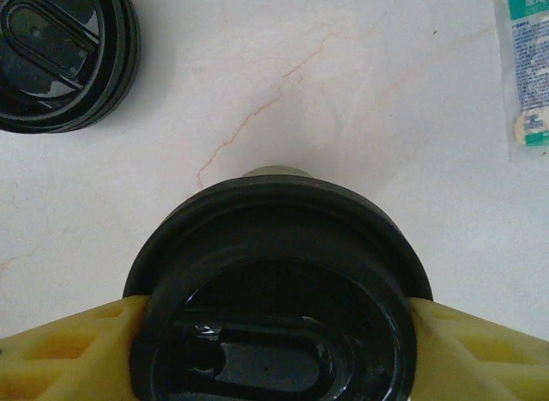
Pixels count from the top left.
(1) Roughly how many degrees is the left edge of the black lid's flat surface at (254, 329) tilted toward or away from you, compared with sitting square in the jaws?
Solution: Toward by 1°.
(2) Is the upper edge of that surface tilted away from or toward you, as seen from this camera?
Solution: Toward.
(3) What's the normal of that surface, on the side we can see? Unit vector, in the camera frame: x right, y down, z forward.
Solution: x=0.02, y=0.22, z=-0.97
